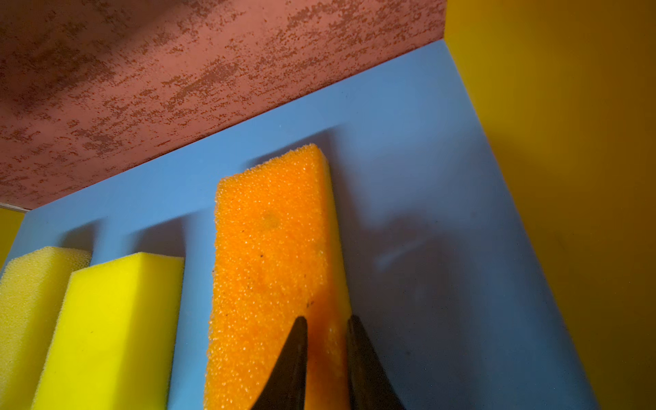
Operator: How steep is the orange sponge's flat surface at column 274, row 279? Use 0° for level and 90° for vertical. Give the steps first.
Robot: Normal (right, down, forward): [-0.37, -0.34, -0.86]
Up: [-0.35, -0.33, -0.88]
Result: 1 degree
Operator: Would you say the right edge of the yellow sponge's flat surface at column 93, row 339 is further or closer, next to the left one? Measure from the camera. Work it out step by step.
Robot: Normal (right, down, forward): [-0.33, -0.34, -0.88]
Result: closer
